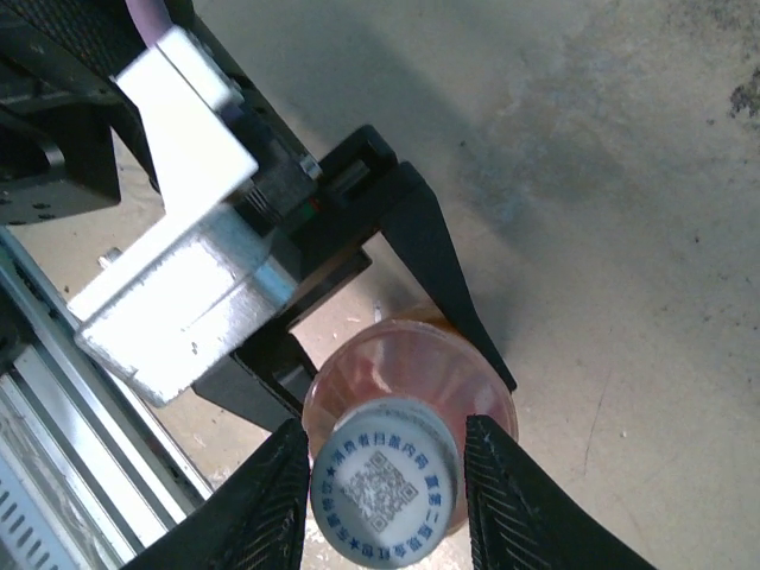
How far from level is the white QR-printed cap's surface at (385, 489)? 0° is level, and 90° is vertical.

5 deg.

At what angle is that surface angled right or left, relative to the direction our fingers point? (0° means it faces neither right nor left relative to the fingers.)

8 deg left.

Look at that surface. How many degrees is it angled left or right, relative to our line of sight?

8 deg left.

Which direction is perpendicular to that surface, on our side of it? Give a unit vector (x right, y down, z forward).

[-0.14, -0.08, -0.99]

